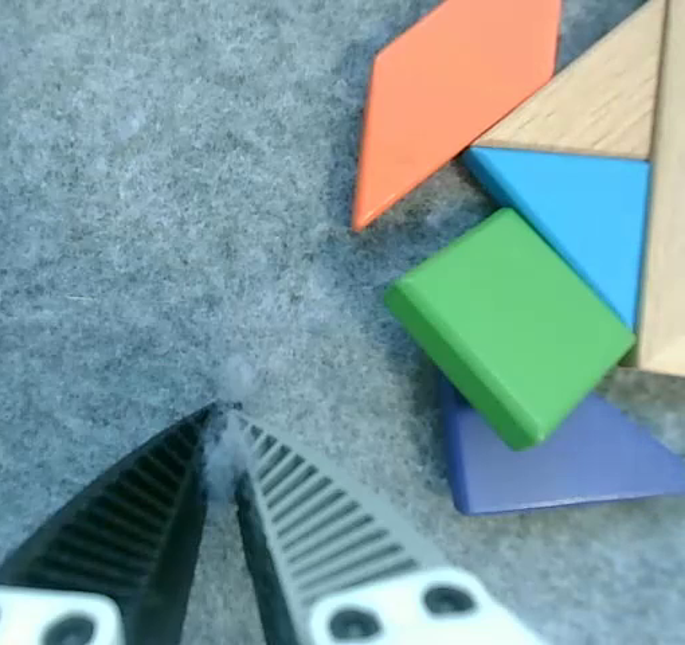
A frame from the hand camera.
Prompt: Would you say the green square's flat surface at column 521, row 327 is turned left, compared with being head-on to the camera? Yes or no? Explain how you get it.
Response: Normal (right, down, forward): [0.35, -0.34, -0.87]
Result: no

